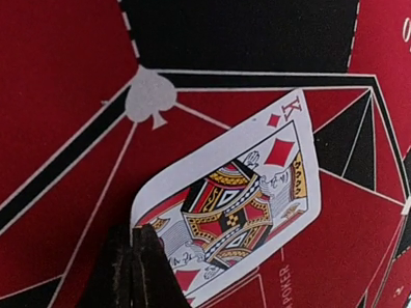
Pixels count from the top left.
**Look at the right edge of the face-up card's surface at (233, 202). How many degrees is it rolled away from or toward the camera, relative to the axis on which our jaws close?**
away by 20°

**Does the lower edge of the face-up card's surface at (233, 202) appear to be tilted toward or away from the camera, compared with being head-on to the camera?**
away

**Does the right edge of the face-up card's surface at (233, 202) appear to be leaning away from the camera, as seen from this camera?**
yes

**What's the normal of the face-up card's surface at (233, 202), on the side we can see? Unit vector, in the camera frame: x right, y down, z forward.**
x=0.53, y=0.29, z=-0.79

